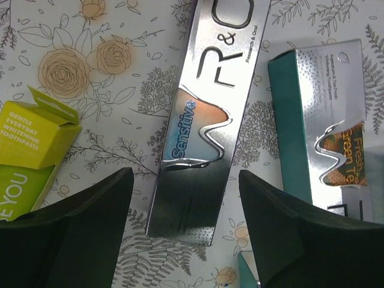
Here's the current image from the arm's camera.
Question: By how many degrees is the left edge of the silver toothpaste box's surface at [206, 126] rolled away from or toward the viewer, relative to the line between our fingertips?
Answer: 4 degrees toward

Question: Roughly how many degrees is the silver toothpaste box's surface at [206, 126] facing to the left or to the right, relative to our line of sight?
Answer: 9 degrees right

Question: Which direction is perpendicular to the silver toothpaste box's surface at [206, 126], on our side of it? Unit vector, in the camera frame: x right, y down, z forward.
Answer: x=0.09, y=0.11, z=-0.99

